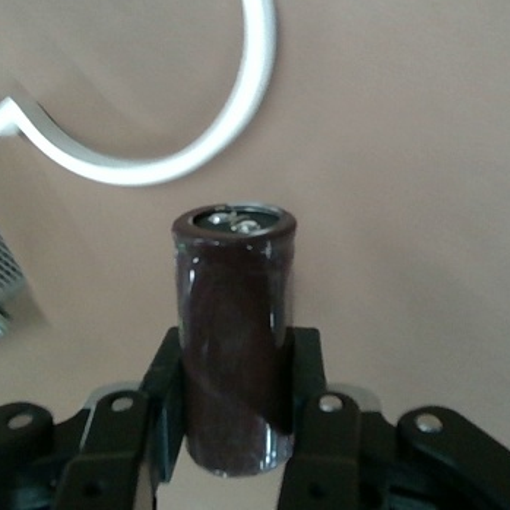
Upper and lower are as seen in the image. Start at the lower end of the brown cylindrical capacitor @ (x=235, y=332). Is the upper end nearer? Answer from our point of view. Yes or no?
Yes.

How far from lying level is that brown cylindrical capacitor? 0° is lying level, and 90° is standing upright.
7 deg.

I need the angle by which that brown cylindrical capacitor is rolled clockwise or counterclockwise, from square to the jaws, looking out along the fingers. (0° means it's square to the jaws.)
0 deg.

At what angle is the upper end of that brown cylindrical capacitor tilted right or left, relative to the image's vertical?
2 deg left.

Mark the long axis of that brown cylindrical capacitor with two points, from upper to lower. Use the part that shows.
(x=232, y=205) and (x=239, y=475)

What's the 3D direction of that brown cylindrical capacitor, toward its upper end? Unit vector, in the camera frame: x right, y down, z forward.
[-0.02, -0.97, -0.26]

